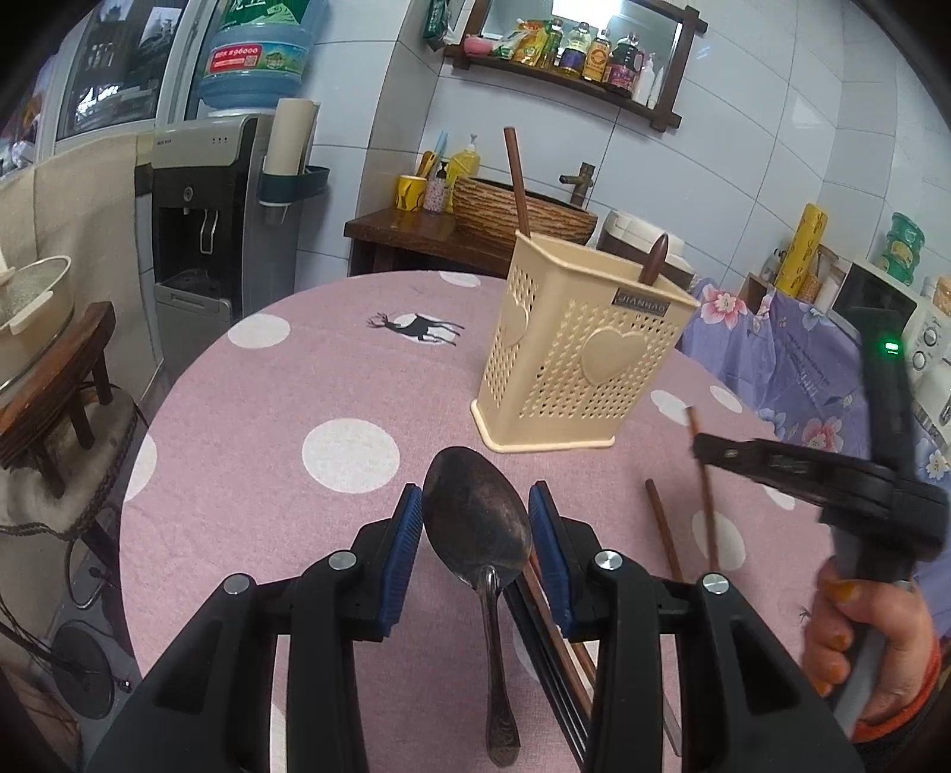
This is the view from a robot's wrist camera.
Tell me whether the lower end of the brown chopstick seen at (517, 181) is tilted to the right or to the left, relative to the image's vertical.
Right

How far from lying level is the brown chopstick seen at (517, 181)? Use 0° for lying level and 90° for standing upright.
65 deg

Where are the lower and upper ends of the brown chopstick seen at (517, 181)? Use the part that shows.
(525, 236) and (508, 126)

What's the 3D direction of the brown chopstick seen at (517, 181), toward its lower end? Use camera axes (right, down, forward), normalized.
[0.15, 0.89, 0.43]

